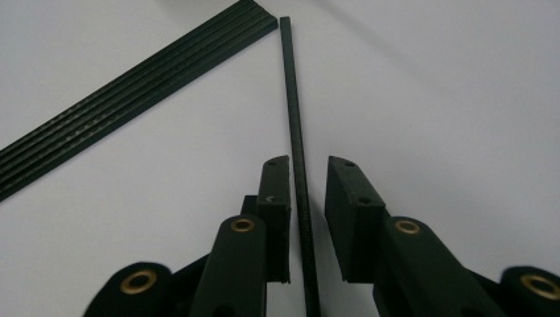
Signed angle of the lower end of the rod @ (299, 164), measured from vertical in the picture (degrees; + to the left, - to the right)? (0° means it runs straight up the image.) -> -6
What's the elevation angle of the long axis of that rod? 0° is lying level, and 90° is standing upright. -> 0 degrees.
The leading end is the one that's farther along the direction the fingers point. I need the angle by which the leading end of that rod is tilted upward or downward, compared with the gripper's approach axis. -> Up by 46 degrees.
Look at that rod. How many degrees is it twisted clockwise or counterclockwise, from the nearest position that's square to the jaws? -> CCW by 5 degrees.
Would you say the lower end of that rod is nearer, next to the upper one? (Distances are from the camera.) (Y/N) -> Y
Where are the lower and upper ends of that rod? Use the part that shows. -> (314, 316) and (283, 17)
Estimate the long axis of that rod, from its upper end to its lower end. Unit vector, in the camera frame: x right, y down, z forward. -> [0.06, 0.89, -0.44]
